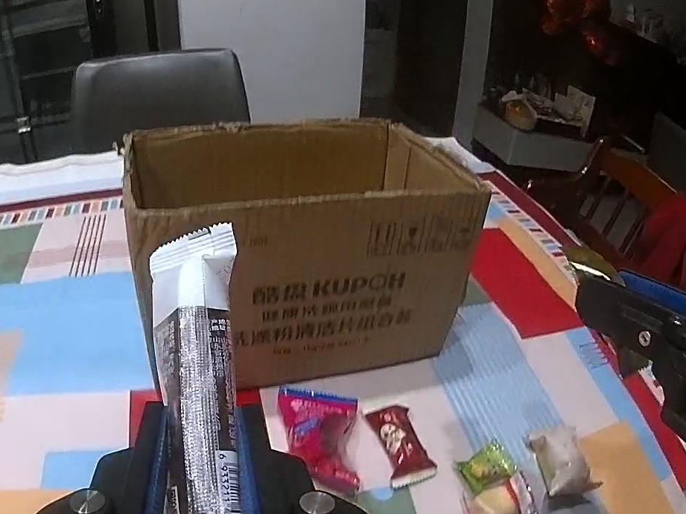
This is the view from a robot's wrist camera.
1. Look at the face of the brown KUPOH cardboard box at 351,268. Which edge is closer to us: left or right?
Left.
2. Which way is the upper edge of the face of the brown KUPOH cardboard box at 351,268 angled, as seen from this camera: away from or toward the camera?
Toward.
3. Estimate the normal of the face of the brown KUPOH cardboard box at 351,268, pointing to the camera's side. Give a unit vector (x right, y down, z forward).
[0.35, 0.56, -0.75]
